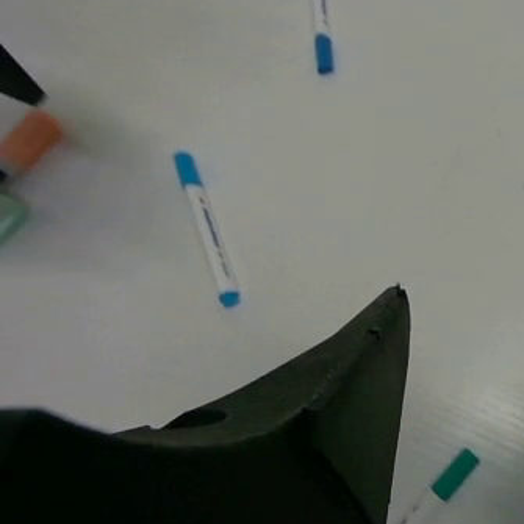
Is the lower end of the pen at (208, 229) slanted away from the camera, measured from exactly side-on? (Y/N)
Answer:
N
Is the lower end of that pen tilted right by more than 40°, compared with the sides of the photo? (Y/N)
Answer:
N
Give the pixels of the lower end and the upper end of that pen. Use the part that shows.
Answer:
(234, 305) and (181, 151)
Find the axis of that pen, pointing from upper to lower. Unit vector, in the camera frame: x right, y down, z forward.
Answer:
(0.31, 0.85, -0.43)
